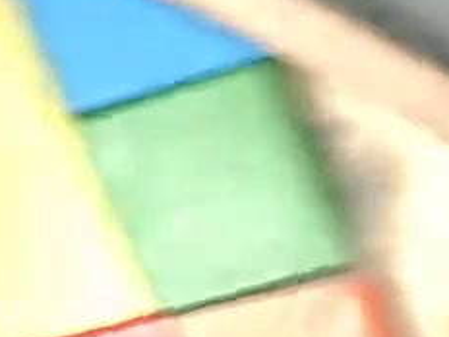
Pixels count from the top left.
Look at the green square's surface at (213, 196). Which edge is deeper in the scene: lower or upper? The lower edge
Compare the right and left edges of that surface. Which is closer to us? The right edge
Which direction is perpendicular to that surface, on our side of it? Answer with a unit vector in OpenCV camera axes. [-0.37, 0.19, -0.91]
